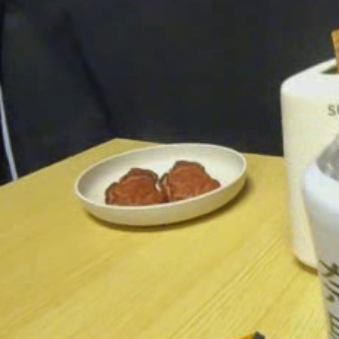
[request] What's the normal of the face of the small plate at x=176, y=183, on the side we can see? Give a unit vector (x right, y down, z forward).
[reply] x=-0.22, y=-0.90, z=-0.39
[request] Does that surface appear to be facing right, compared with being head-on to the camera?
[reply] No
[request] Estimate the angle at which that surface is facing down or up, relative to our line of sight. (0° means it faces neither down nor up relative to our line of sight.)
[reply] Up by 65°
